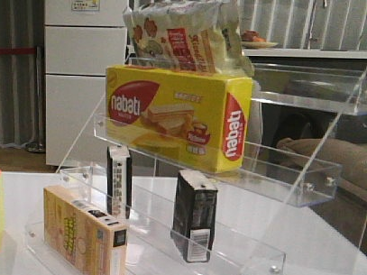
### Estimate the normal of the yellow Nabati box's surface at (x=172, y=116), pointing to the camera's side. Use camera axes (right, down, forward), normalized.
(-0.70, 0.10, -0.71)

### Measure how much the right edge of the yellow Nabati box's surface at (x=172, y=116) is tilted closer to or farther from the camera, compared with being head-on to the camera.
closer by 45 degrees

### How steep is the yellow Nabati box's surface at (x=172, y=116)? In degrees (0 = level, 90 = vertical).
89 degrees

